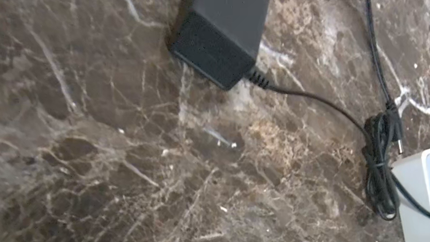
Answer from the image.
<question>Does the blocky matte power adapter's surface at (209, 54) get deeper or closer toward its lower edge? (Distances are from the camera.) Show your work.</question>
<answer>Normal (right, down, forward): x=-0.25, y=0.75, z=-0.62
Result: Deeper</answer>
